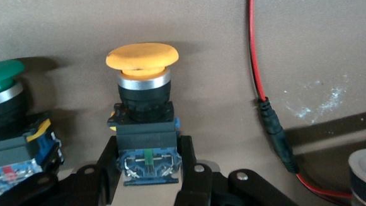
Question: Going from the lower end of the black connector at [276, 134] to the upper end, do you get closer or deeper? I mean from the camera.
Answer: closer

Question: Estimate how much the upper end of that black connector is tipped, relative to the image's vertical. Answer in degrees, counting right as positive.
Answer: -24

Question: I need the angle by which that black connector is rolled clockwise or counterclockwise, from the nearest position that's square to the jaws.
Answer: counterclockwise by 26°

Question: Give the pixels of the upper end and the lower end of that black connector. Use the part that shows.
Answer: [260, 99] and [294, 174]

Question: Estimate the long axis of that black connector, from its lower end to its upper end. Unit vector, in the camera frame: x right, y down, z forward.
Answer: [-0.43, -0.83, -0.34]

